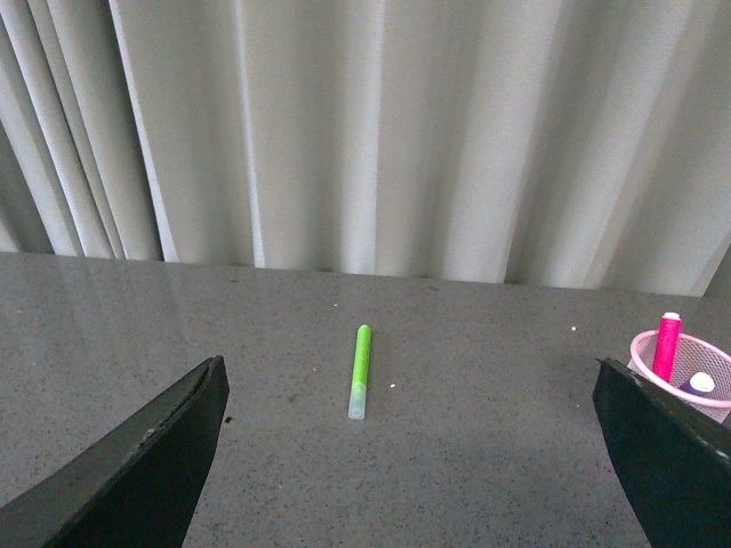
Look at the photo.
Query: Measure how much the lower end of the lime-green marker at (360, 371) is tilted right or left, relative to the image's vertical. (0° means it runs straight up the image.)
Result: Left by 5 deg.
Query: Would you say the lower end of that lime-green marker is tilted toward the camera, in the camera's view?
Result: Yes.
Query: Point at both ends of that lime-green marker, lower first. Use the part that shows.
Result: (356, 418) and (364, 325)
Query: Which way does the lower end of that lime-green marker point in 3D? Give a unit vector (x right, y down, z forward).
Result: [-0.06, 0.55, -0.83]
